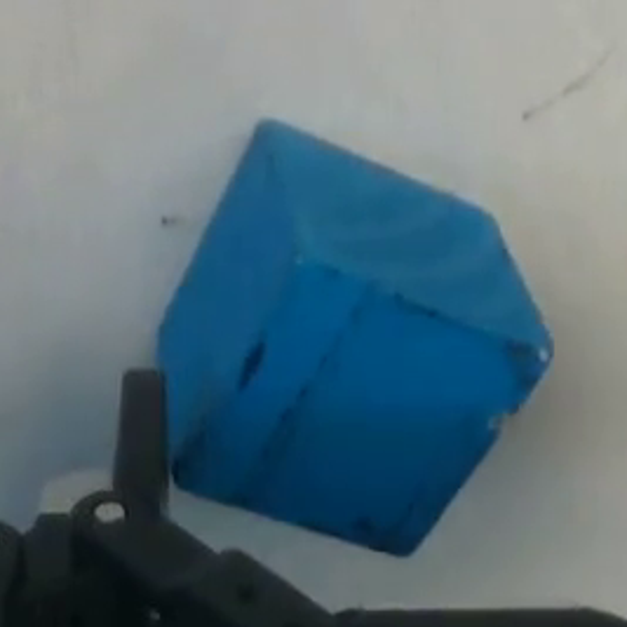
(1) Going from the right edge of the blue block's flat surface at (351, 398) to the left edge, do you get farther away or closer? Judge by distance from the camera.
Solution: closer
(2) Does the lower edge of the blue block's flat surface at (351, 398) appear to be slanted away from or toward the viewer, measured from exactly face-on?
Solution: away from the viewer
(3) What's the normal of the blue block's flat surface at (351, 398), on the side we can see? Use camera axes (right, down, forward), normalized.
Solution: x=0.13, y=0.53, z=-0.84
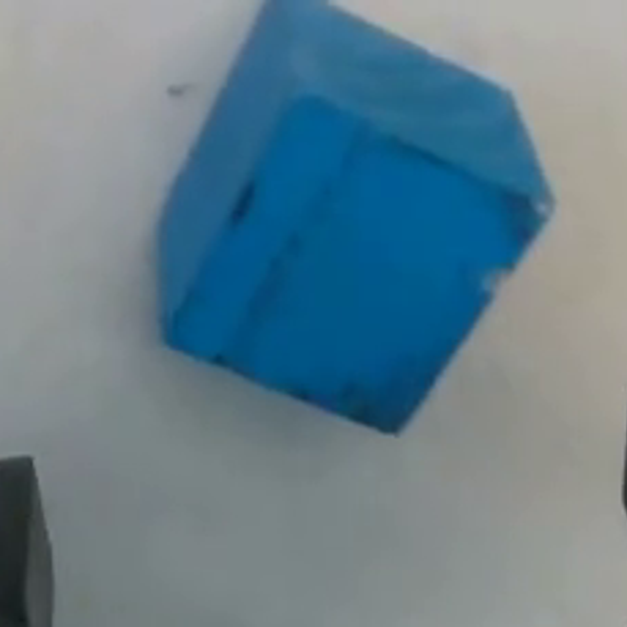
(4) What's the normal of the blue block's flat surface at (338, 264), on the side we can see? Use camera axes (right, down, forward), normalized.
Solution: x=0.07, y=0.48, z=-0.87
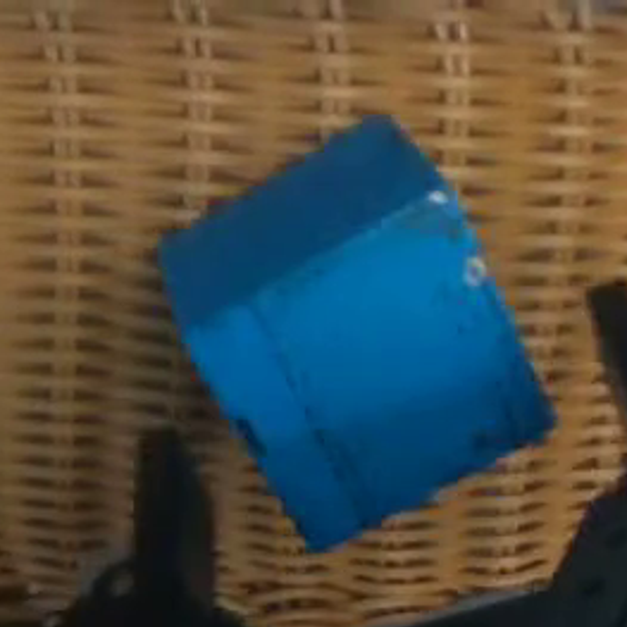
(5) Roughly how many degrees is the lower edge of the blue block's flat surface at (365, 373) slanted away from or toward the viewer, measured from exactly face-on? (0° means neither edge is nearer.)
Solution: away from the viewer by 24 degrees
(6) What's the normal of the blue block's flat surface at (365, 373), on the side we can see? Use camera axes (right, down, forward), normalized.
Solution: x=0.14, y=0.36, z=-0.92
